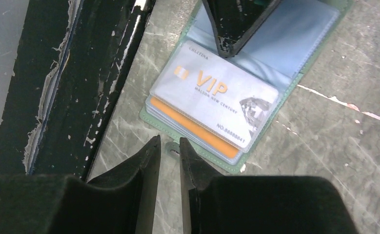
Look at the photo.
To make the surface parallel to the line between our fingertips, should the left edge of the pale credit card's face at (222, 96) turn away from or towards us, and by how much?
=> turn it 14 degrees towards us
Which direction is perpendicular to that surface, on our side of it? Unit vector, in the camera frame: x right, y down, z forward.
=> (-0.19, -0.04, -0.98)
